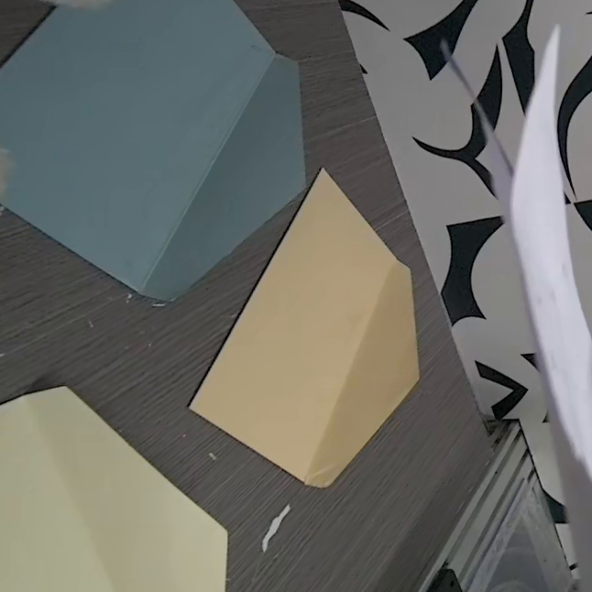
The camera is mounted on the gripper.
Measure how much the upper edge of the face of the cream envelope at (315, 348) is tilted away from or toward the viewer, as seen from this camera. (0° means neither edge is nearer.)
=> Away from the viewer by 7°
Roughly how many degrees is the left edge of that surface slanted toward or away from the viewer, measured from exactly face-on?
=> Toward the viewer by 46°
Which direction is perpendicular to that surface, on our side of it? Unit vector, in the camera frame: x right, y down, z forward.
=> x=0.70, y=-0.13, z=-0.71
